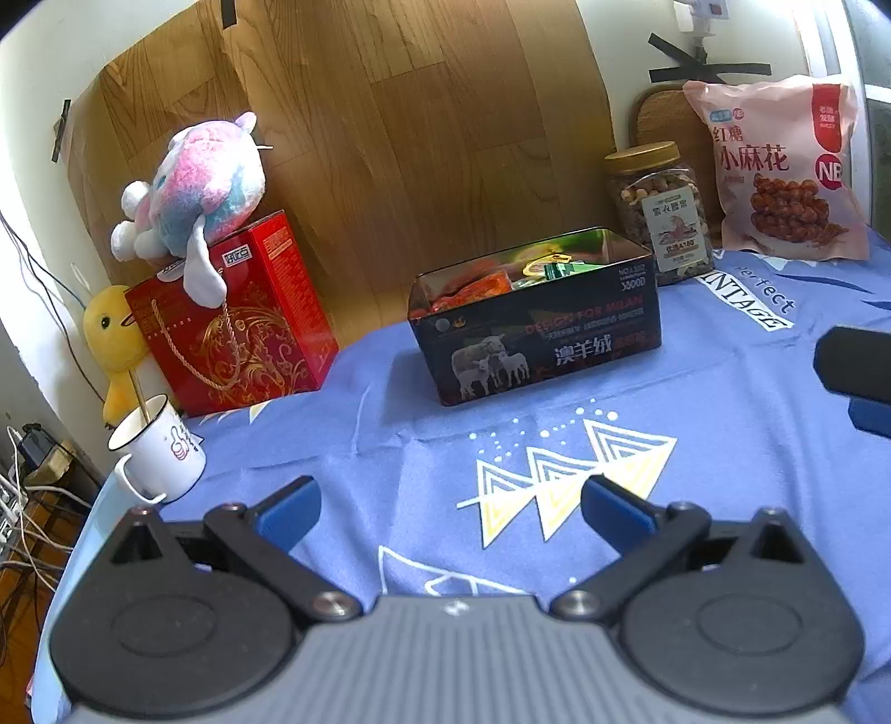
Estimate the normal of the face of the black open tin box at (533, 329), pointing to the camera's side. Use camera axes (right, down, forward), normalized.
x=0.02, y=0.47, z=-0.88
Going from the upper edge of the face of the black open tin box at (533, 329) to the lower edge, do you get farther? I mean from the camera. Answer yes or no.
Yes
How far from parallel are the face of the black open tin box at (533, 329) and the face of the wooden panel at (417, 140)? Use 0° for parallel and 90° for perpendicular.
6 degrees
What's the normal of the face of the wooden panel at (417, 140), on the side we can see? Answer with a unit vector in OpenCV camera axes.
x=0.02, y=0.55, z=-0.83
